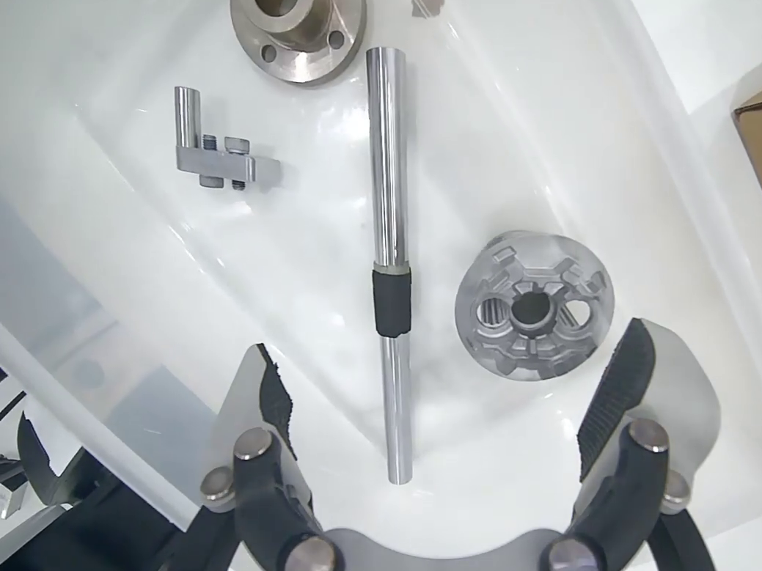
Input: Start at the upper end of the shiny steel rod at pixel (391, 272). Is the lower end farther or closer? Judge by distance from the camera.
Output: farther
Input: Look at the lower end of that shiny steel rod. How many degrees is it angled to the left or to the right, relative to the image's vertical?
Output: 2° to the right
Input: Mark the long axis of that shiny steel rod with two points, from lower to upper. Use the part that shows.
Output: (400, 484) and (384, 47)
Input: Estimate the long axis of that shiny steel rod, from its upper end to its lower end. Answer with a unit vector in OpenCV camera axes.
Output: [0.04, 0.94, 0.35]
